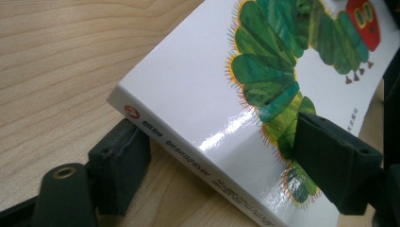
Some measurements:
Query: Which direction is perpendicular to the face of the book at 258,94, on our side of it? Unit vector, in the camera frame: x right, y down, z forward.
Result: [0.42, -0.19, -0.89]
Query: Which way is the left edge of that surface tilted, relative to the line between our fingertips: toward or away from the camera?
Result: toward the camera
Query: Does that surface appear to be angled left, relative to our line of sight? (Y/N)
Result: N
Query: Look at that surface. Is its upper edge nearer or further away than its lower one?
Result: further away
